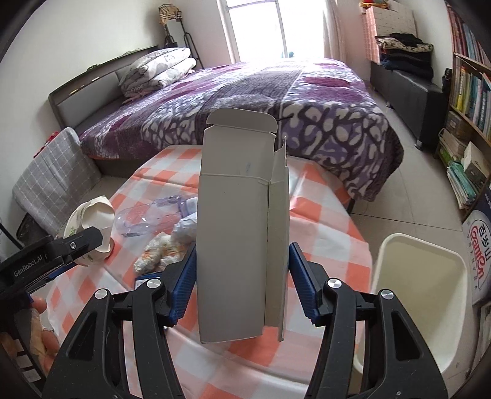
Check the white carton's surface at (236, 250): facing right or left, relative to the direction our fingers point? right
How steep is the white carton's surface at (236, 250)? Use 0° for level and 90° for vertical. 41 deg
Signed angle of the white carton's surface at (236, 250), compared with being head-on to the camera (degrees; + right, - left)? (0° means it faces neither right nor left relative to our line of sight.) 14
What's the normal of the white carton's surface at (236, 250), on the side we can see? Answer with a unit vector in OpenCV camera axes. [0.29, -0.20, -0.94]
